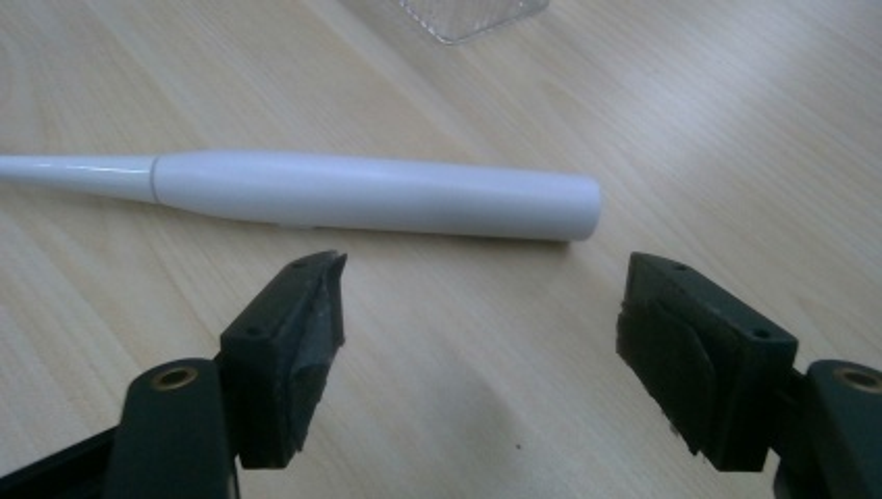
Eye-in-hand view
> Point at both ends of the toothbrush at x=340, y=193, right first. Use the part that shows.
x=599, y=213 and x=0, y=167
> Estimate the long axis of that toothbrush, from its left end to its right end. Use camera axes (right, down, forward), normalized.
[0.99, 0.06, 0.15]
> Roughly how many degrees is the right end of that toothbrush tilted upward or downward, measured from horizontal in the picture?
4° downward
